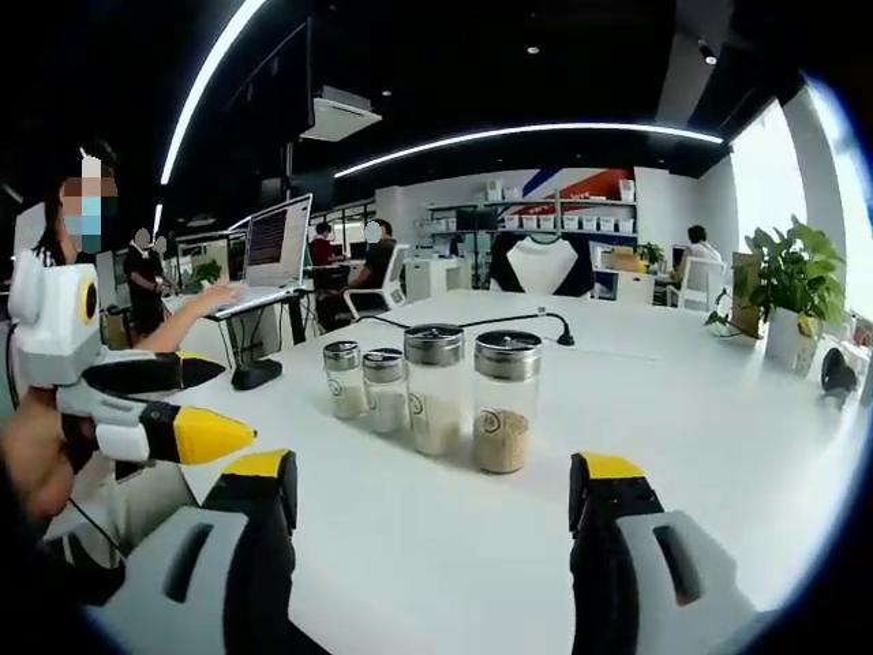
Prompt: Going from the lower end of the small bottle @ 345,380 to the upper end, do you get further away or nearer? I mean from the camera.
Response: nearer

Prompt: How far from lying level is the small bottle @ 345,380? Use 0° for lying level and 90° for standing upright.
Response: 88 degrees

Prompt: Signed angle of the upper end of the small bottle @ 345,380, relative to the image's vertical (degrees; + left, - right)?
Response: 10

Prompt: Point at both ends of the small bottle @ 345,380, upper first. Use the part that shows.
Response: 339,341 and 352,418

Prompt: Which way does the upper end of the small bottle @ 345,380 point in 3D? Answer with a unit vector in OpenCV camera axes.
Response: [-0.05, -0.97, -0.24]

